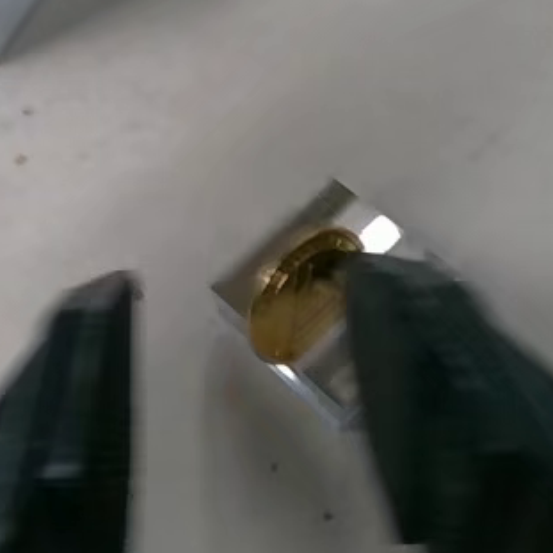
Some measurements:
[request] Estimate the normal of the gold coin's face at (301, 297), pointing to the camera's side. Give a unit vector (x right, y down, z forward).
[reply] [0.62, 0.12, -0.78]
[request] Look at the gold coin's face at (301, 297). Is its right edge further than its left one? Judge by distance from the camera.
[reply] yes
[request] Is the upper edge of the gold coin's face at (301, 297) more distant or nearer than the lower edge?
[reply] nearer
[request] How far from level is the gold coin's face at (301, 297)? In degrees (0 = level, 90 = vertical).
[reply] 50 degrees
